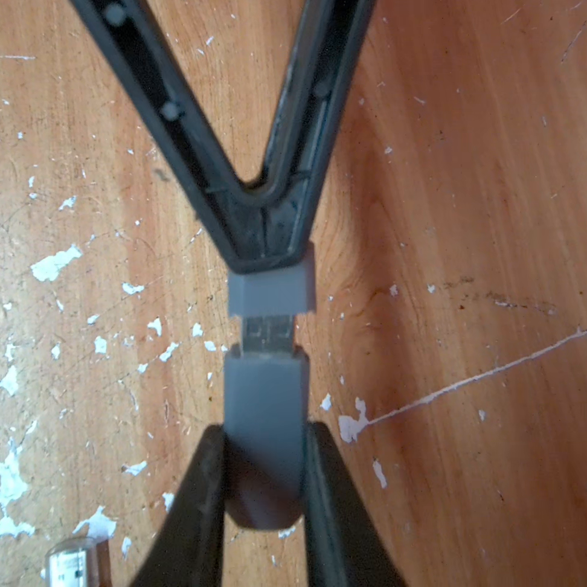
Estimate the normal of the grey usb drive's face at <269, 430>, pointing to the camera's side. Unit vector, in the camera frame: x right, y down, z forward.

x=0.13, y=0.19, z=-0.97

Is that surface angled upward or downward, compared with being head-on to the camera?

Downward

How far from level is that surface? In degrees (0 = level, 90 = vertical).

15 degrees

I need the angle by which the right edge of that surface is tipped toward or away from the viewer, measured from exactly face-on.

Away from the viewer by 5 degrees

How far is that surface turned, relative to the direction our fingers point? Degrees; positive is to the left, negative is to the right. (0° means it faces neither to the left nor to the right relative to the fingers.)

-5

